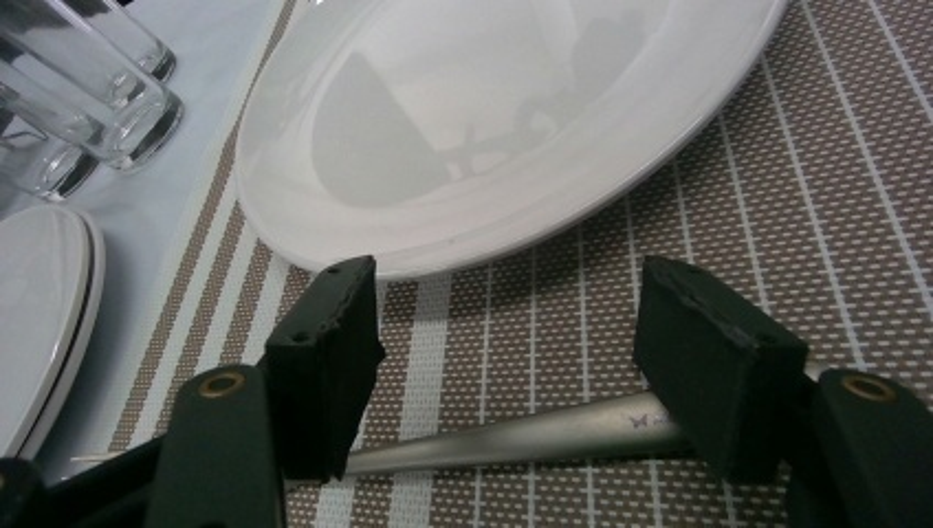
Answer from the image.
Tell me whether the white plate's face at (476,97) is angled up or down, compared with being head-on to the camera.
Up
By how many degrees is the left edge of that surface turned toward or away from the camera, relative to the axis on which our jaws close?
Away by 26 deg
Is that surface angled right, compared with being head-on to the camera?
Nope
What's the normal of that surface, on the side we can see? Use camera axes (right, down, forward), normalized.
[-0.42, -0.46, -0.78]
